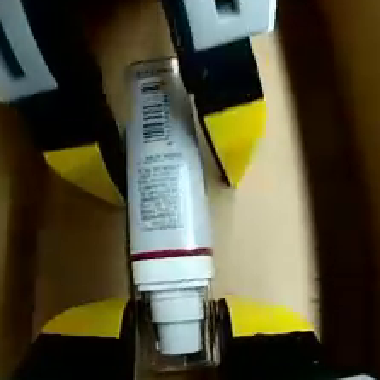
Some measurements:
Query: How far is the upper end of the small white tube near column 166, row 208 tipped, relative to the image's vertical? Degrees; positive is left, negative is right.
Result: 5
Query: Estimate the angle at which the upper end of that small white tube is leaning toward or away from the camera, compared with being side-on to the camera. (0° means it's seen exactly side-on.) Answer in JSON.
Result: {"direction": "away", "degrees": 14}
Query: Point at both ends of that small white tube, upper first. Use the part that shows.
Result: column 153, row 60 and column 181, row 356
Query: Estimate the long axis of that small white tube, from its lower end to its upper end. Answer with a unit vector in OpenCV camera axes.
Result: (-0.11, -0.96, 0.25)
